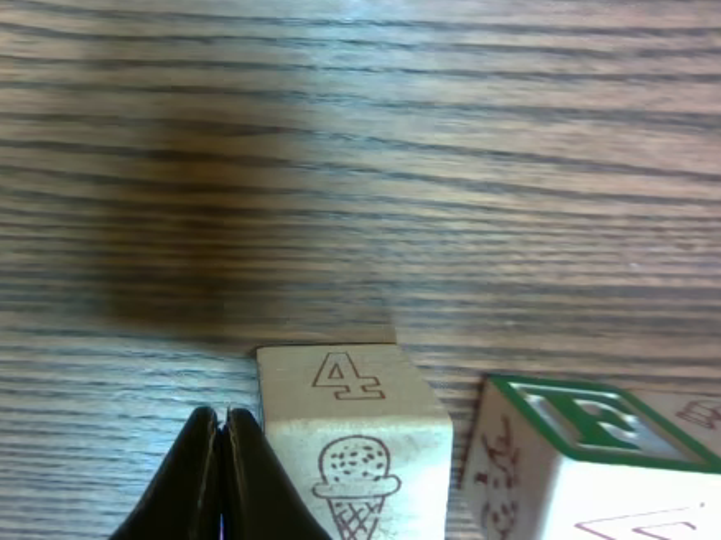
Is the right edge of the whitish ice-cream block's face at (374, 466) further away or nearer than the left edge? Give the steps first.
Normal (right, down, forward): (0.27, 0.22, -0.94)
Result: Further away.
